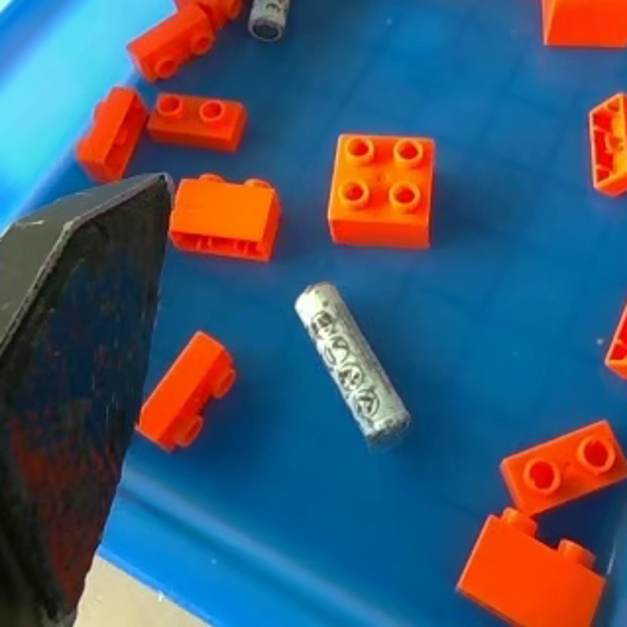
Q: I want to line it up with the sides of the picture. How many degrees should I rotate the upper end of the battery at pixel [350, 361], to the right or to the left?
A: Turn it 28 degrees to the right
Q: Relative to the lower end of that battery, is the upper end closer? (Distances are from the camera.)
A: Nope
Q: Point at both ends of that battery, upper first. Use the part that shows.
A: [311, 287] and [392, 438]
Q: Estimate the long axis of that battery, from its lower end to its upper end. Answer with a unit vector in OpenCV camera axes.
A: x=-0.44, y=-0.82, z=0.37
